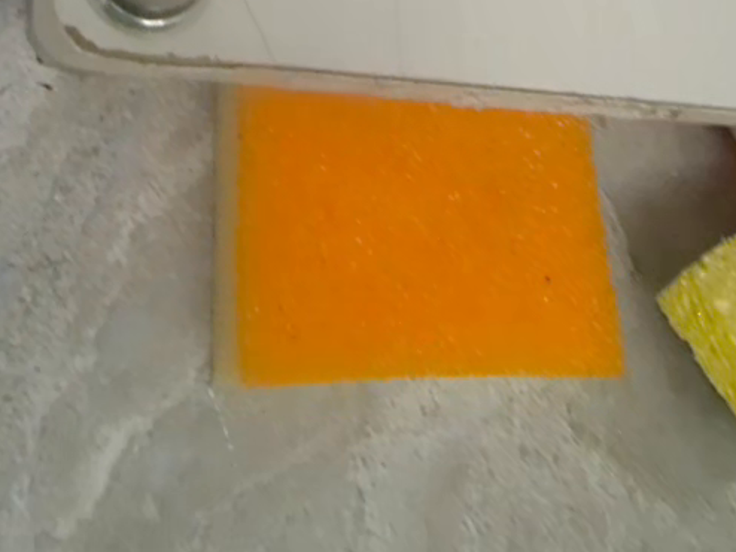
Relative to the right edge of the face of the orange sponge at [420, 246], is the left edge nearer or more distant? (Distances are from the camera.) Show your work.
Normal (right, down, forward): (0.50, -0.03, -0.87)
Result: nearer
